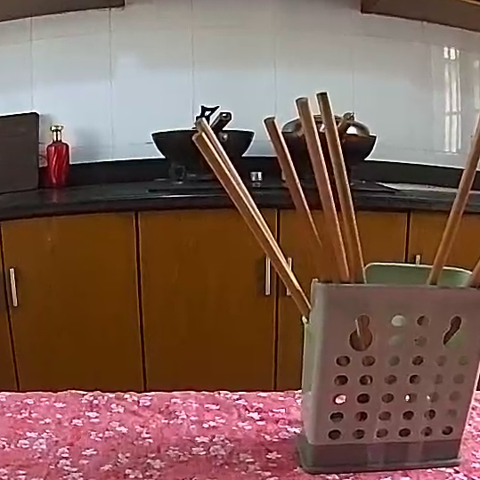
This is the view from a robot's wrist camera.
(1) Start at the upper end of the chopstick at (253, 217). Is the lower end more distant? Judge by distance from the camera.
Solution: yep
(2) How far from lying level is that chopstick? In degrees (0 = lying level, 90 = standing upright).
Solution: 56 deg
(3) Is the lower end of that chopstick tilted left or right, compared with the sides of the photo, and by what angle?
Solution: right by 31 deg
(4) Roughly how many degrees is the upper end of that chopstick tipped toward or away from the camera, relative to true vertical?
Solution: toward the camera by 20 deg
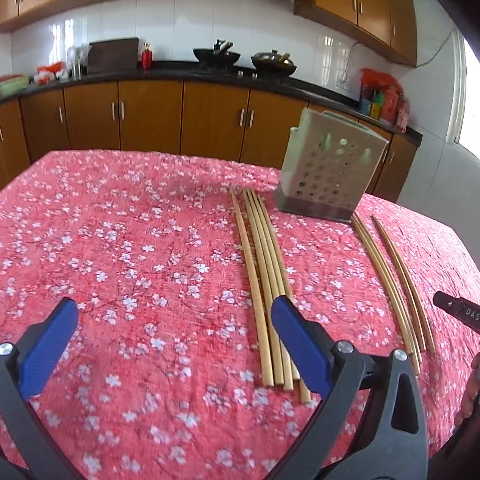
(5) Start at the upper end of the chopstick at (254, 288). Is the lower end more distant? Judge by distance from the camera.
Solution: nope
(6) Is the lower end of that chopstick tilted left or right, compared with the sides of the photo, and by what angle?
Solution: right by 11 deg
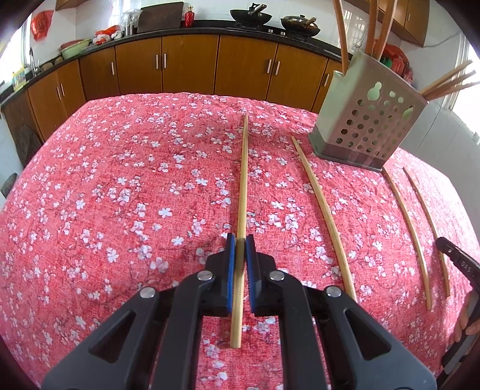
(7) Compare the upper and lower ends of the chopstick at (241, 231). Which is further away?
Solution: the upper end
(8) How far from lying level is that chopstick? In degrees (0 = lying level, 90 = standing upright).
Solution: 0 deg
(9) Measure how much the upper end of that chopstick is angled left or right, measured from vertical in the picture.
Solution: right by 3 deg
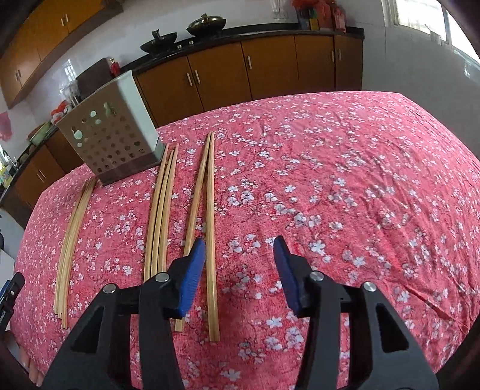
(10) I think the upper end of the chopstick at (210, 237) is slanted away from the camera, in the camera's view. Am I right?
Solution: yep
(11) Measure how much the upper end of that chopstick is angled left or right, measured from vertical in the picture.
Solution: left by 1 deg
